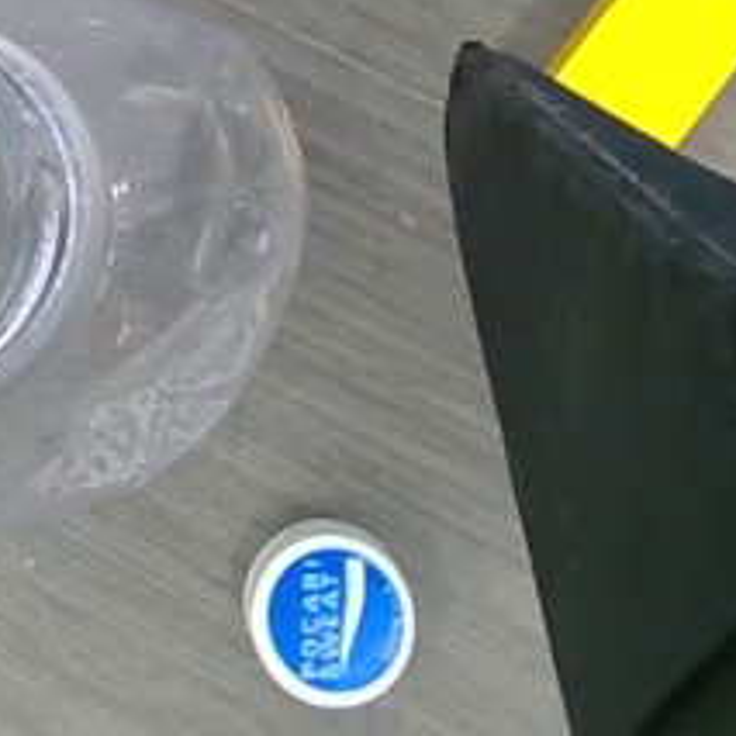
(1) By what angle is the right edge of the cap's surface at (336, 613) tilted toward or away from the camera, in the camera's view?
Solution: away by 5 degrees
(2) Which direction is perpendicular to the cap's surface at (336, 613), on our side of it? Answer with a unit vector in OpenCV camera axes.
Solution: [0.11, 0.00, -0.99]
